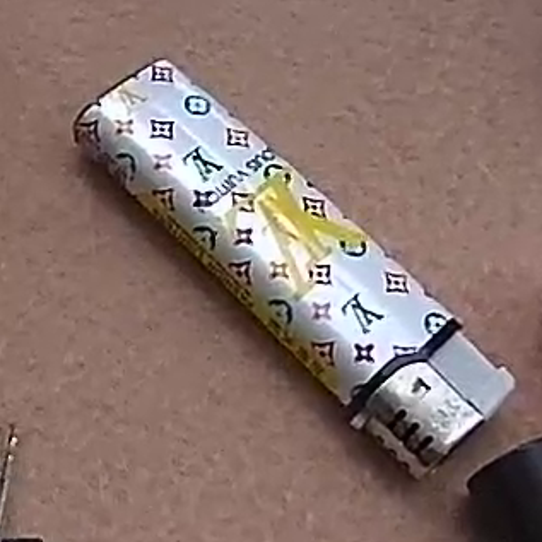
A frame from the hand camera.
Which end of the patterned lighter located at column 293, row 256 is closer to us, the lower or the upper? The lower end
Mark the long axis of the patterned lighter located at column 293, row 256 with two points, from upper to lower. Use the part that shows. column 115, row 75 and column 462, row 443
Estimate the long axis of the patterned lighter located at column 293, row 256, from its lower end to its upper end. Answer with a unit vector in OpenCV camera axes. x=-0.66, y=-0.70, z=0.26
